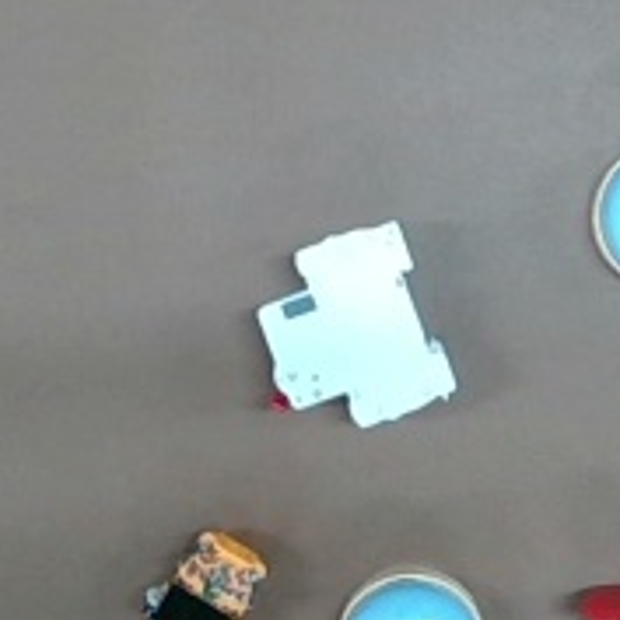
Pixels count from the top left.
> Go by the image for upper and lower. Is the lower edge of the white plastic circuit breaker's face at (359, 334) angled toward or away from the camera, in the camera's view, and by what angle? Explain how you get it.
Normal (right, down, forward): (-0.09, 0.07, -0.99)
Result: 5 degrees away
